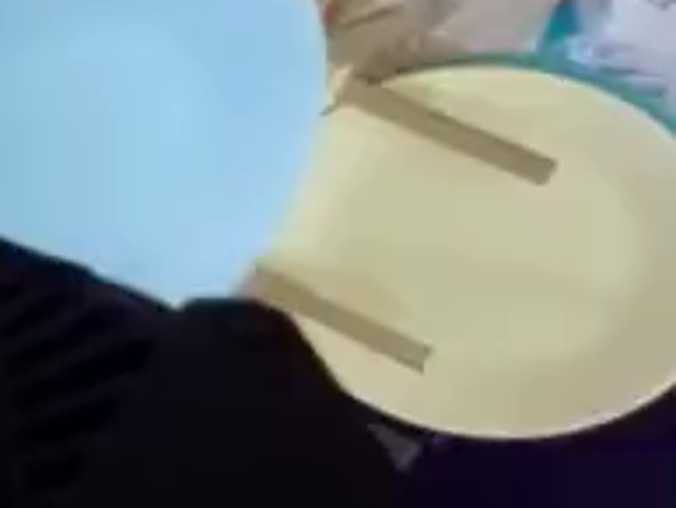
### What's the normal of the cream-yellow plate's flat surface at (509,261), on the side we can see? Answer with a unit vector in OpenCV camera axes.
(-0.10, 0.29, -0.95)

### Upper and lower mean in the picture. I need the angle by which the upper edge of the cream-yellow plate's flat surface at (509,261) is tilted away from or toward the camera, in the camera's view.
17° toward

